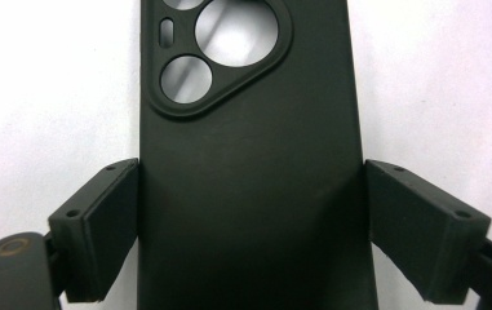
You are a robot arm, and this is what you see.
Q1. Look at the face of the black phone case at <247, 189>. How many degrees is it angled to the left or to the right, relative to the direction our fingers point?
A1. Left by 1°.

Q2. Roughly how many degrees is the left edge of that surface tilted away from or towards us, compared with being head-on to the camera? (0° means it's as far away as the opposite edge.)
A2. Towards by 3°.

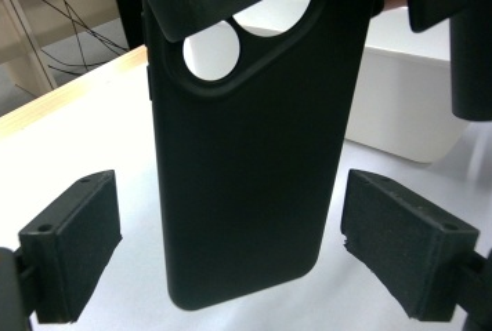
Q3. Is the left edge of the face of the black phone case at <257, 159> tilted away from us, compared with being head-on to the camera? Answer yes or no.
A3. No.

